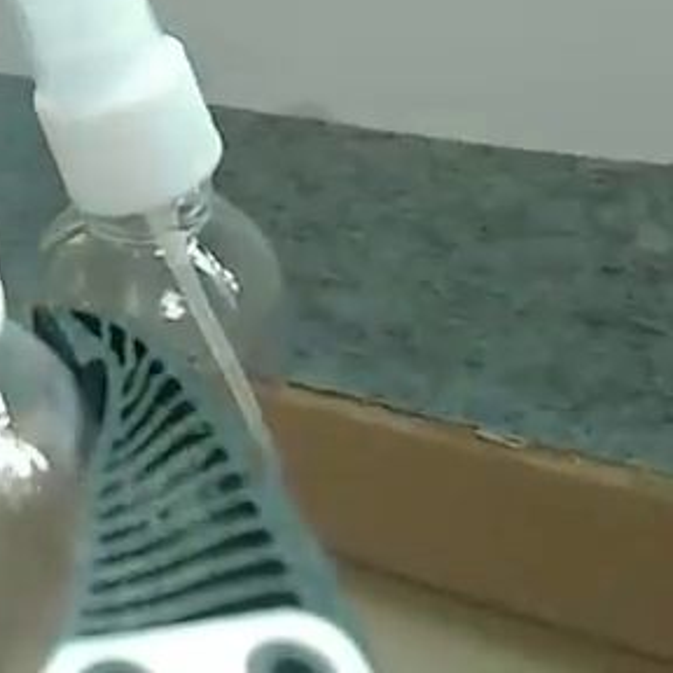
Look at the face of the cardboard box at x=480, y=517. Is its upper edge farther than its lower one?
nope

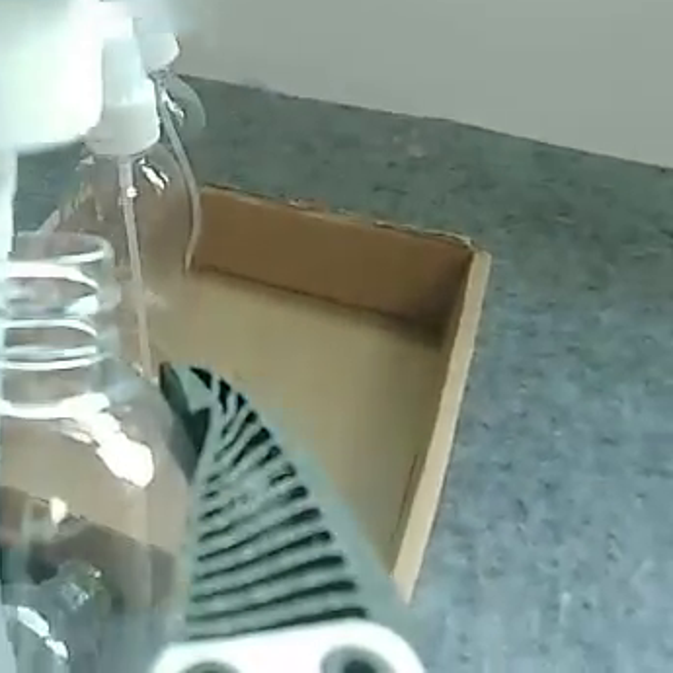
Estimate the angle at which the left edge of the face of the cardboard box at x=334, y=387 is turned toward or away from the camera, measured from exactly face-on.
9 degrees toward

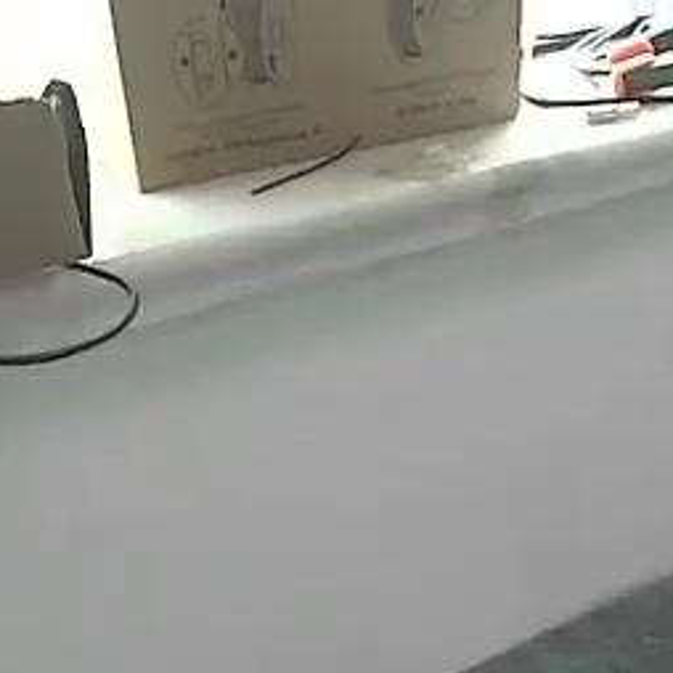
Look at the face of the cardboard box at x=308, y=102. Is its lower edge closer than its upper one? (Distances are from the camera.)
nope

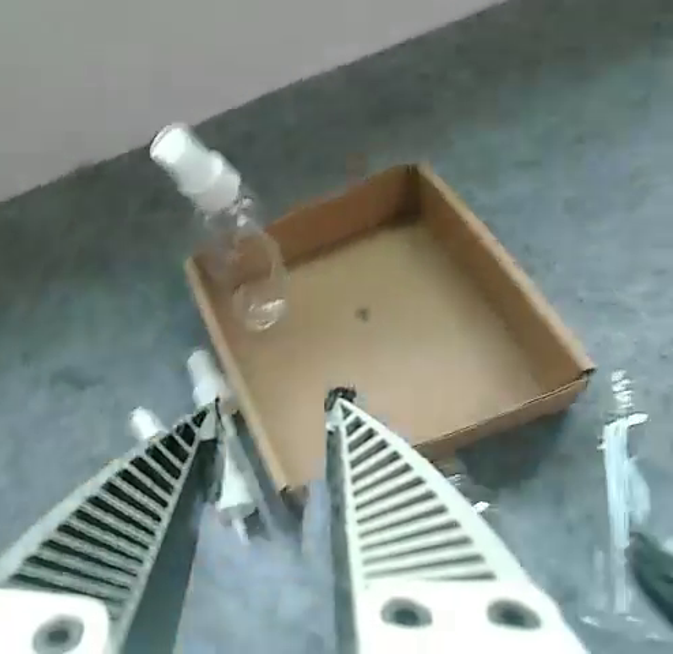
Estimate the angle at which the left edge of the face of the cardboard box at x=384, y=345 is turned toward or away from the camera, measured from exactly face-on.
1 degree away

